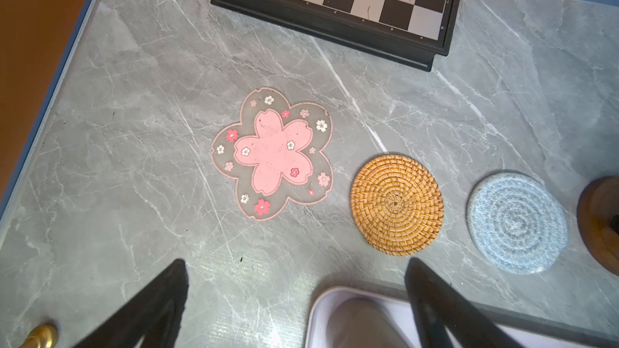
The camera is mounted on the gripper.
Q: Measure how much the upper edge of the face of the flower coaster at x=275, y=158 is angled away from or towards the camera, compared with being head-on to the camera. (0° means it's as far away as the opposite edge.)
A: 8 degrees away
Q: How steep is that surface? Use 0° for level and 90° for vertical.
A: 0 degrees
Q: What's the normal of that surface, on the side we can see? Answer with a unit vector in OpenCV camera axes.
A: [0.04, -0.07, -1.00]
